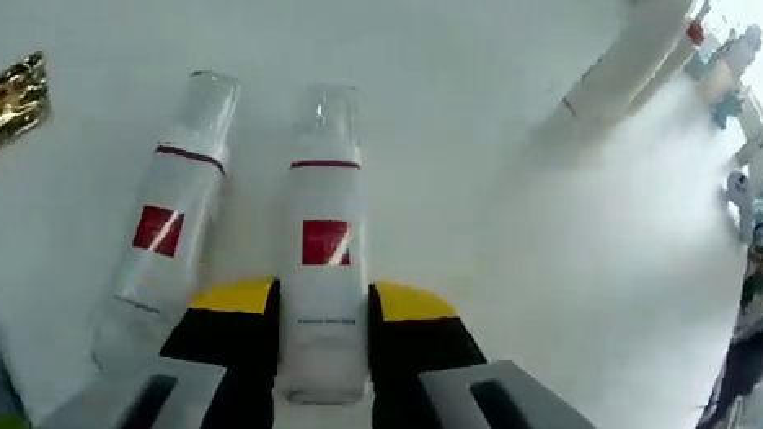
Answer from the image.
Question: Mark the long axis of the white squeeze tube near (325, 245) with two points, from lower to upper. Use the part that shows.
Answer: (323, 403) and (327, 85)

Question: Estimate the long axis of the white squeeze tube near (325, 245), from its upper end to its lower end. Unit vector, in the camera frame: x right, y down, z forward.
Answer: (0.07, 0.92, -0.37)

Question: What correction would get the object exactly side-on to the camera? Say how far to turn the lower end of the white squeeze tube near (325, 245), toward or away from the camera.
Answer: turn it 21 degrees away from the camera

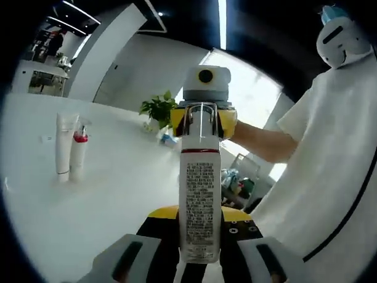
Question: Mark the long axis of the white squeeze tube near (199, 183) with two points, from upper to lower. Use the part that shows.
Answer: (200, 102) and (199, 263)

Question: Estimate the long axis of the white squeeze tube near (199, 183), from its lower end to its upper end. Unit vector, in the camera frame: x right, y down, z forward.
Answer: (0.03, -0.96, 0.26)

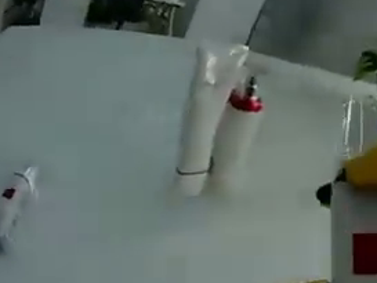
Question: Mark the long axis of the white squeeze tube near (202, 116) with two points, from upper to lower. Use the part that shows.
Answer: (227, 39) and (185, 195)

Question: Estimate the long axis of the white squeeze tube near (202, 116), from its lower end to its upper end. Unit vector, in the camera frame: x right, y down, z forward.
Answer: (0.20, -0.86, -0.46)

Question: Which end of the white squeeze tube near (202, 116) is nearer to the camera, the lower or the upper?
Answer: upper

